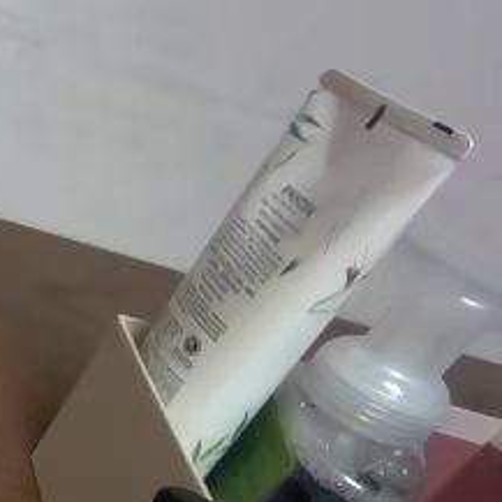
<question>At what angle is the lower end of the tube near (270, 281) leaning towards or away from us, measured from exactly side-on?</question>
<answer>7° away</answer>
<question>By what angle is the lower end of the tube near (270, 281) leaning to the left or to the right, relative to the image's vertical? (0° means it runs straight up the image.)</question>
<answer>35° left</answer>
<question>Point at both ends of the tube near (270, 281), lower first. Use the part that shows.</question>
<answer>(156, 445) and (402, 92)</answer>
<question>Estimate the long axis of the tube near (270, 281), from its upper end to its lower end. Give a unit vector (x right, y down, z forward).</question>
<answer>x=-0.49, y=0.86, z=0.10</answer>
